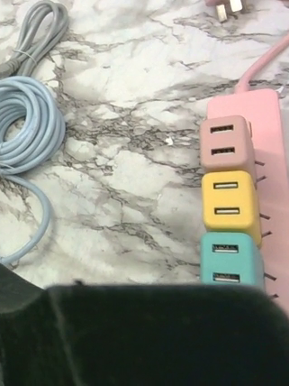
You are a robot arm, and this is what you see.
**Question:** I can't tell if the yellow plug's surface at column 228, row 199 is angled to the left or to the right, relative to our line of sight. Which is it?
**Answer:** Left

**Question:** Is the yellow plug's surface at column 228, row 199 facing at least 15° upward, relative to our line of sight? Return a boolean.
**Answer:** True

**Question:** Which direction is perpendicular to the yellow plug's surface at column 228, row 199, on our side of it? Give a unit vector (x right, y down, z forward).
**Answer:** (-0.27, -0.43, -0.86)

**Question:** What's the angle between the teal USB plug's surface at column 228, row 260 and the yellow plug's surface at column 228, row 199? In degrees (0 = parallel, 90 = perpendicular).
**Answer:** 1°

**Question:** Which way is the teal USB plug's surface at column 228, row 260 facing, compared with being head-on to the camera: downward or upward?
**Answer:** Up

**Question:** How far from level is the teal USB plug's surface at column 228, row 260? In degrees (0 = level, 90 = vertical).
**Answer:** 2°

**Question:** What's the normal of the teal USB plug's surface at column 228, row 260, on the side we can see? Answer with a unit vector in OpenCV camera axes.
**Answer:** (-0.27, -0.42, -0.86)

